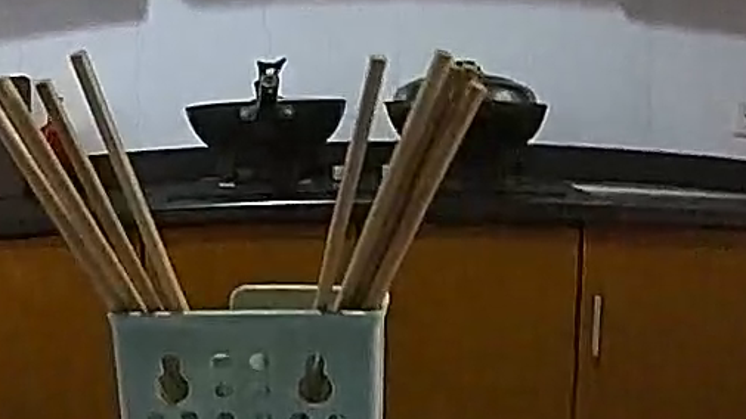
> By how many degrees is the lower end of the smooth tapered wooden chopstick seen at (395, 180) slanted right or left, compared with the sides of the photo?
Left by 22°.
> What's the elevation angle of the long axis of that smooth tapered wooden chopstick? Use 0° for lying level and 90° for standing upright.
60°.
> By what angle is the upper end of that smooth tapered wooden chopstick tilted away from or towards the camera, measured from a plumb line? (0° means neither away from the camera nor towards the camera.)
Towards by 24°.
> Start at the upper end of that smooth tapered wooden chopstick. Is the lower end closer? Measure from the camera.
Nope.
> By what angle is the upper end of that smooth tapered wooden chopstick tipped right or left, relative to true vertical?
Right by 21°.
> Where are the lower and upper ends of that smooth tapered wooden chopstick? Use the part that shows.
(344, 309) and (448, 53)
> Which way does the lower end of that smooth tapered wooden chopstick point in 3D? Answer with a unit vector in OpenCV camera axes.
(-0.33, 0.84, 0.43)
